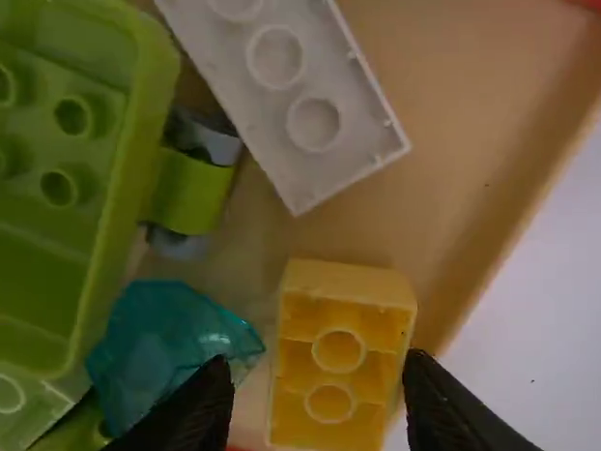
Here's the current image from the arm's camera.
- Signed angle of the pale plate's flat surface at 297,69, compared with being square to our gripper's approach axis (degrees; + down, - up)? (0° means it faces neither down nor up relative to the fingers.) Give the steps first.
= Normal (right, down, forward): (-0.02, 0.32, -0.95)
Fingers: (0.04, -0.42, 0.91)
Result: -6
